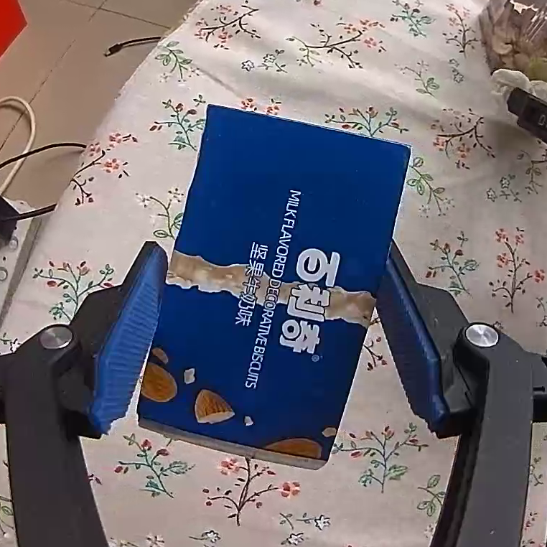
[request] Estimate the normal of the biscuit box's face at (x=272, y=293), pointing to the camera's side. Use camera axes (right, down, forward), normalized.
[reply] x=-0.04, y=0.09, z=-0.99
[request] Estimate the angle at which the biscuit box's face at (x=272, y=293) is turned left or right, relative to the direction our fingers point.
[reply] 4 deg left.
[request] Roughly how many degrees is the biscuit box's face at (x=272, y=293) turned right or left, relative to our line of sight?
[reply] 2 deg left.
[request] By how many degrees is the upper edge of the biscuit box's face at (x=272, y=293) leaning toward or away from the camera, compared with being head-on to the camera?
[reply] 8 deg toward the camera.
